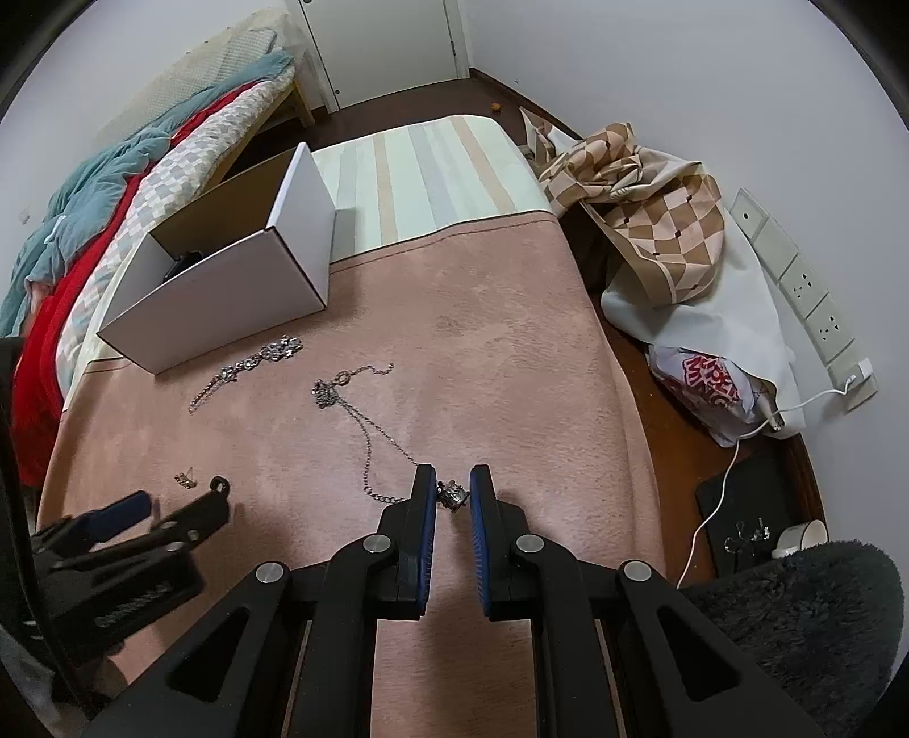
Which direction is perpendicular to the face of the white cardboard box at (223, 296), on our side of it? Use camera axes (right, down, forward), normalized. x=0.19, y=0.86, z=-0.48
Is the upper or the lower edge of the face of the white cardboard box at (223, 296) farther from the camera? Lower
